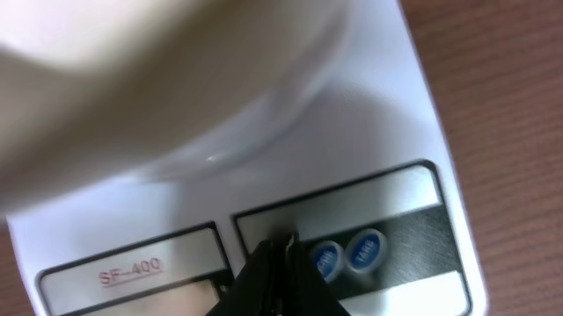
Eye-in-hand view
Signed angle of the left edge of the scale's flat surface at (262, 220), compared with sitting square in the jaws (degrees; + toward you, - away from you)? -3
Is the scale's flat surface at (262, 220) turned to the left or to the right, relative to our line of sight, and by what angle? 7° left
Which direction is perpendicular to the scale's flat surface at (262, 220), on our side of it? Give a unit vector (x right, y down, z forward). (-0.05, 0.07, -1.00)
